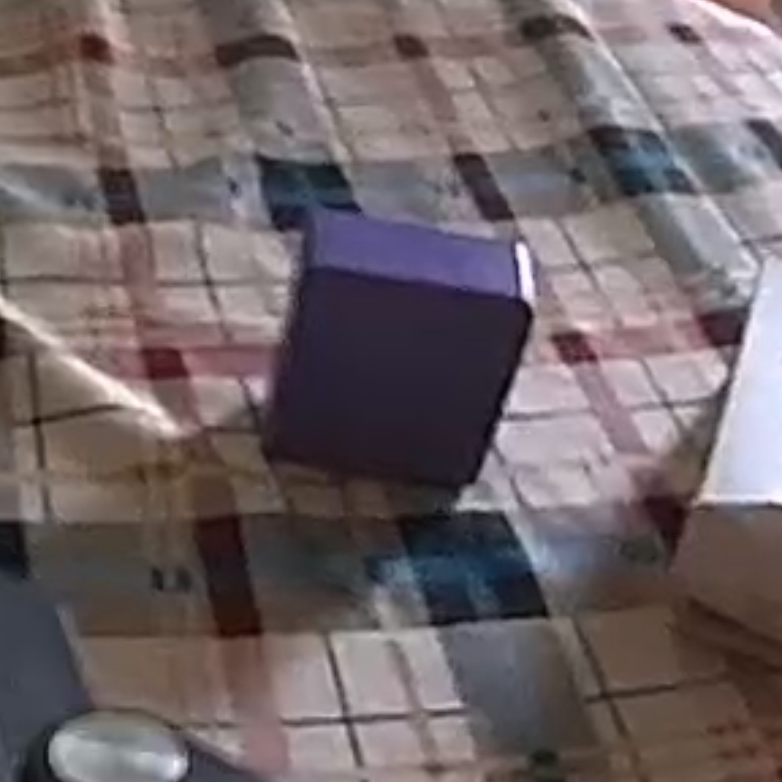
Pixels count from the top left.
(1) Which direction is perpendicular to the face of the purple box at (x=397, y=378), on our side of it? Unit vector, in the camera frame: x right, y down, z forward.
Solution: x=0.06, y=0.56, z=-0.82
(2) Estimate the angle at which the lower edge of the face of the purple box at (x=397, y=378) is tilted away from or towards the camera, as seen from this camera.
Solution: Away from the camera by 34 degrees.
